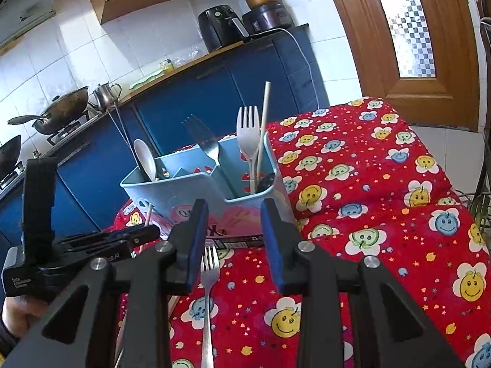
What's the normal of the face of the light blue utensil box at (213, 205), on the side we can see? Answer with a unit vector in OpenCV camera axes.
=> x=-0.19, y=0.61, z=-0.77
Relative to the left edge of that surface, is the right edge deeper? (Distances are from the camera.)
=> no
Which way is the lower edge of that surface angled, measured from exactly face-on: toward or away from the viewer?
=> away
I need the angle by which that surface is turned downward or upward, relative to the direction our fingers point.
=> down by 15°
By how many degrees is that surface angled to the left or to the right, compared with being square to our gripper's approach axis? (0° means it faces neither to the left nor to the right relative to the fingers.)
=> left by 14°
